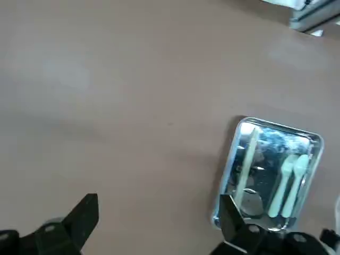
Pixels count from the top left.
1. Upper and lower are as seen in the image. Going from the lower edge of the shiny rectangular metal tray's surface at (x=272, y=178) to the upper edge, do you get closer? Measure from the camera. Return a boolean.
True
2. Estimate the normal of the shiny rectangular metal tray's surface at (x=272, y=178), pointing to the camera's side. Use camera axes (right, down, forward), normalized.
x=0.04, y=0.08, z=-1.00
